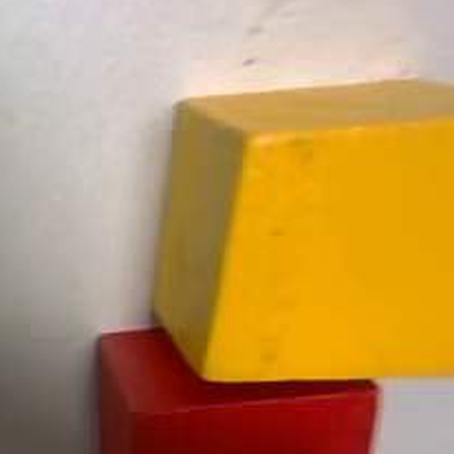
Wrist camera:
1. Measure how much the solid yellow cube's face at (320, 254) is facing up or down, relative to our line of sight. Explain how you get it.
Normal (right, down, forward): x=0.23, y=0.26, z=-0.94
Result: Down by 18°.
